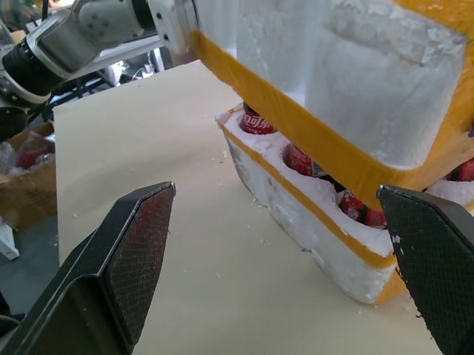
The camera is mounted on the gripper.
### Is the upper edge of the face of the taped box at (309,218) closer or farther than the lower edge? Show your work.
Normal (right, down, forward): x=-0.86, y=0.43, z=-0.26
Result: closer

